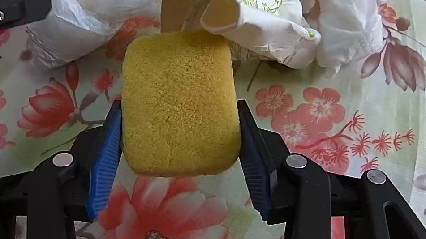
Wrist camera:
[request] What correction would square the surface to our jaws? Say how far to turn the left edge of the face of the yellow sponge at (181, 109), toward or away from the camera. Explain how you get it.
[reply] Normal (right, down, forward): (0.00, -0.29, -0.96)
Line between the fingertips: (0.99, -0.02, 0.12)
Result: turn it toward the camera by 7 degrees
